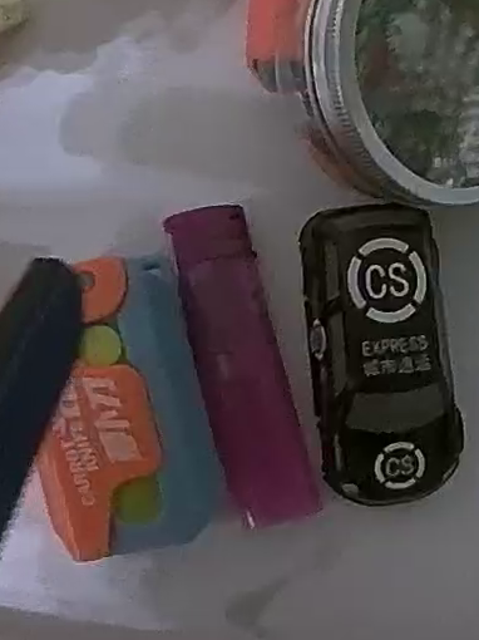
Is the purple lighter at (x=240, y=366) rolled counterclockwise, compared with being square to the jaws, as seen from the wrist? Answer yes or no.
Yes.
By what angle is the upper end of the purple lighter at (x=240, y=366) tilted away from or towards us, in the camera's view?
Away from us by 4 degrees.
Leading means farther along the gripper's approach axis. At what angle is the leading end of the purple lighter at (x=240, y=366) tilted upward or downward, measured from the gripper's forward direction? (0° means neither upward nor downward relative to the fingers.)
Upward by 50 degrees.
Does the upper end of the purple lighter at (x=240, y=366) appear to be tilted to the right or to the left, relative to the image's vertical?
To the left.
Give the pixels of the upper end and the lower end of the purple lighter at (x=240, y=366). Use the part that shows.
(x=203, y=207) and (x=281, y=522)
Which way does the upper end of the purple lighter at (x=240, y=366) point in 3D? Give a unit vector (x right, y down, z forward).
(-0.23, -0.97, 0.12)
